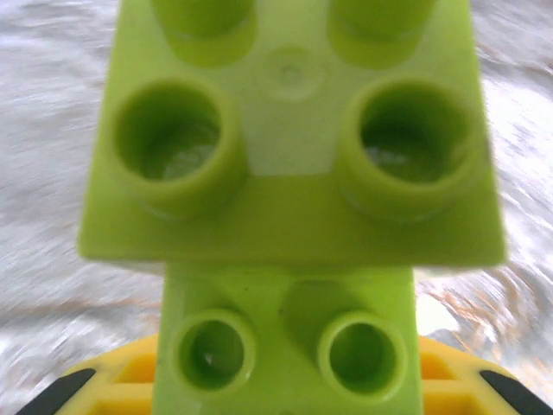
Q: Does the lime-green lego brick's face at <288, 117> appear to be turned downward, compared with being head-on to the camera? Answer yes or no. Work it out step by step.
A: Normal (right, down, forward): [-0.03, -0.22, -0.98]
Result: no
